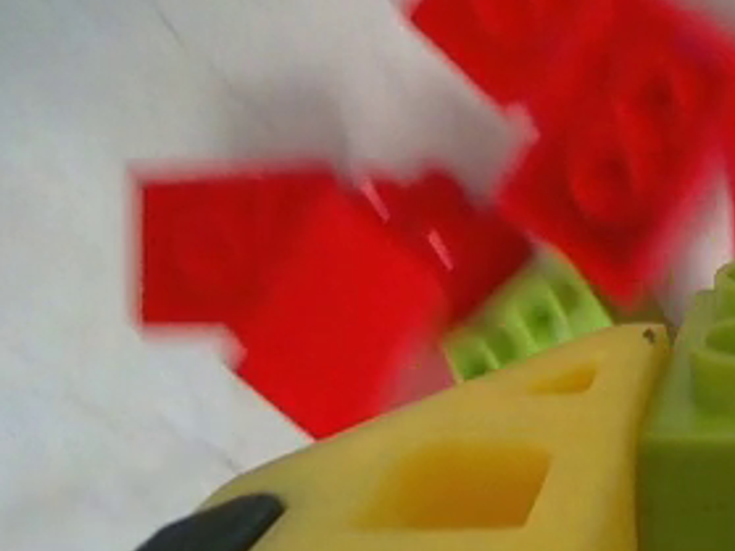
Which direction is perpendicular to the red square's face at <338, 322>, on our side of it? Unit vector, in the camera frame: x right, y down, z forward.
(-0.61, 0.15, -0.78)
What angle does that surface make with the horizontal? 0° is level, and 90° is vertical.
0°
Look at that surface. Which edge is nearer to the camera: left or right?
The right edge
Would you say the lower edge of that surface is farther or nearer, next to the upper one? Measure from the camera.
Farther
